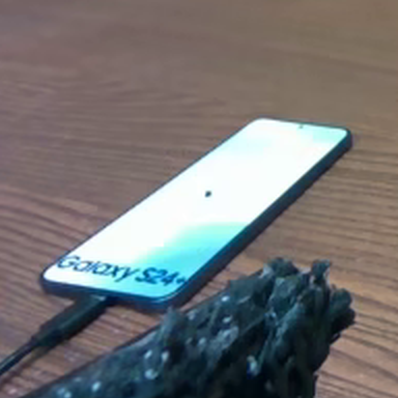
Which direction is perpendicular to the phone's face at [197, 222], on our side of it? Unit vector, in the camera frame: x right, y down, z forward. [-0.26, -0.81, -0.53]
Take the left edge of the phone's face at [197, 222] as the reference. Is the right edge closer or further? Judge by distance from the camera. Closer
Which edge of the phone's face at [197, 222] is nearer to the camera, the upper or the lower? The lower edge
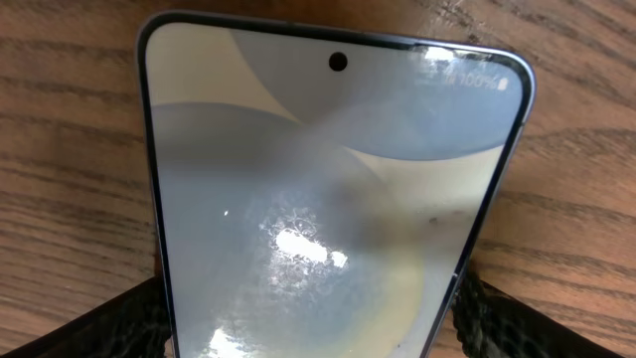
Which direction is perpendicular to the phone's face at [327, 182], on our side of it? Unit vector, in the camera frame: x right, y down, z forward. [-0.01, 0.41, -0.91]
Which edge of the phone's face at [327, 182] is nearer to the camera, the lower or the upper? The upper edge
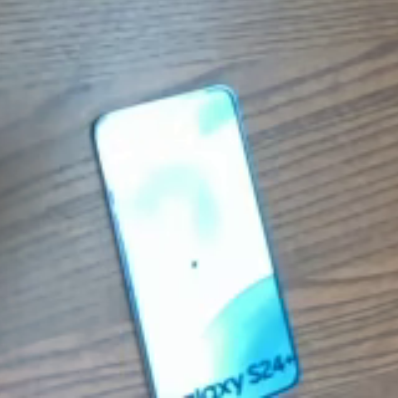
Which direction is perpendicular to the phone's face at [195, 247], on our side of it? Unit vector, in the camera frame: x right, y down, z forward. [0.25, 0.08, -0.97]
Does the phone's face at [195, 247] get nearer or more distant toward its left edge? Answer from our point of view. Nearer
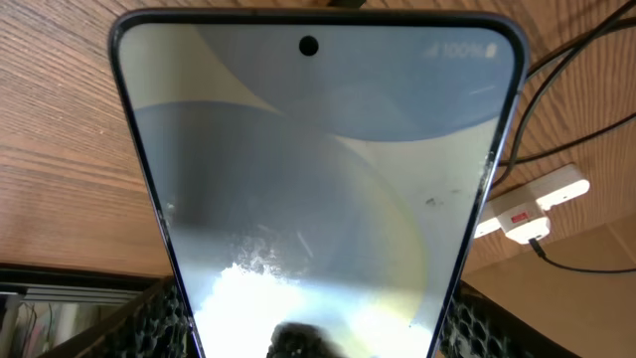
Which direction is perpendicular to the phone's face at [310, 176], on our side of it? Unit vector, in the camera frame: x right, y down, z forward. [-0.08, 0.52, -0.85]
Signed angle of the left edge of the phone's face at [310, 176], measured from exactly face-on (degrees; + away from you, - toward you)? 6
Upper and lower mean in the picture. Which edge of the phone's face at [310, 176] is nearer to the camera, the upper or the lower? The upper edge
